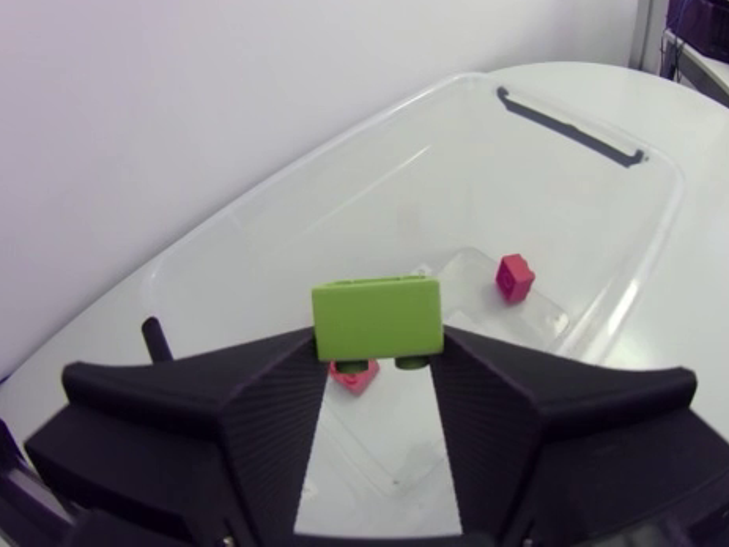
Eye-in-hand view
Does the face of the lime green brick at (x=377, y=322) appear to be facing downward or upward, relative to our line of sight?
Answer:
downward
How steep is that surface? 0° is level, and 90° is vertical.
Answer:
41°
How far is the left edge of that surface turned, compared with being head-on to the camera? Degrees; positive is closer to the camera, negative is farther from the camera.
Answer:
-1
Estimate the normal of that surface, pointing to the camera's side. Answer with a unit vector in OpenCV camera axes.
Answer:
x=-0.05, y=0.09, z=-0.99
